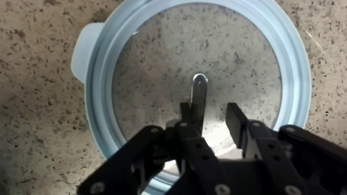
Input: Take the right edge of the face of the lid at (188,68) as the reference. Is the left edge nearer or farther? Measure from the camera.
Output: nearer
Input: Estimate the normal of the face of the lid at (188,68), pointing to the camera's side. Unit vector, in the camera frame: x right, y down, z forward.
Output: [0.14, 0.10, -0.98]
